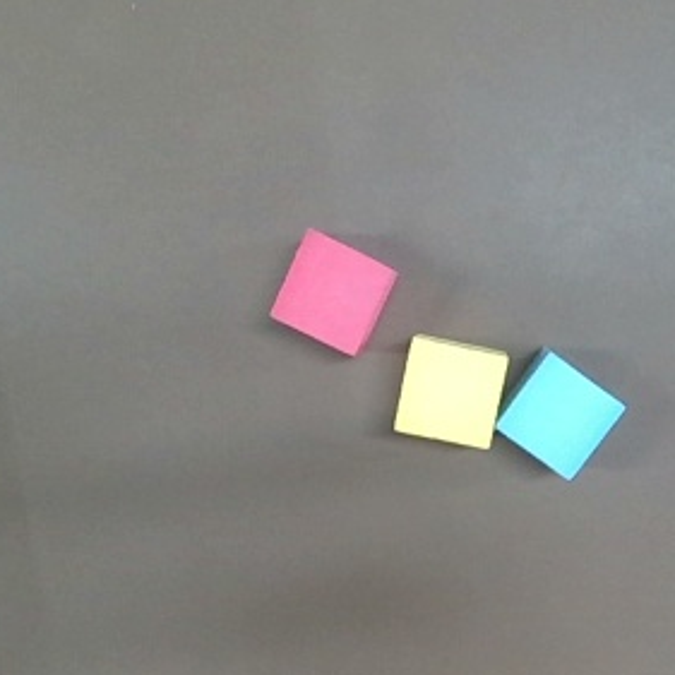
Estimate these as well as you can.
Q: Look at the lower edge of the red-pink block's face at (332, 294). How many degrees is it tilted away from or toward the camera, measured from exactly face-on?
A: 0°.
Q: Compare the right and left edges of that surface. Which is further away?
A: Left.
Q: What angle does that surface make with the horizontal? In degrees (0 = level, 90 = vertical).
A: 1°.
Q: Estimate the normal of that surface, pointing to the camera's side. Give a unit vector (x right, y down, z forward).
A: (-0.15, 0.05, -0.99)
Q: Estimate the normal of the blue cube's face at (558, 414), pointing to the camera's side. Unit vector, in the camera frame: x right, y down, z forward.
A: (-0.16, 0.04, -0.99)
